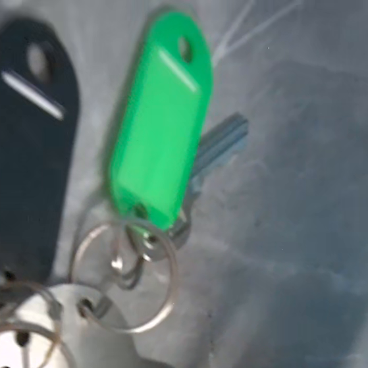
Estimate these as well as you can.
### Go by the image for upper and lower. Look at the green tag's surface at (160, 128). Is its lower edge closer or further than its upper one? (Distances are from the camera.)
Closer.

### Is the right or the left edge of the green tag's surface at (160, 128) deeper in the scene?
Right.

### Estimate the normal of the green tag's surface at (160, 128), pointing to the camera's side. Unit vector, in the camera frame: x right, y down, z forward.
[0.72, -0.18, -0.67]

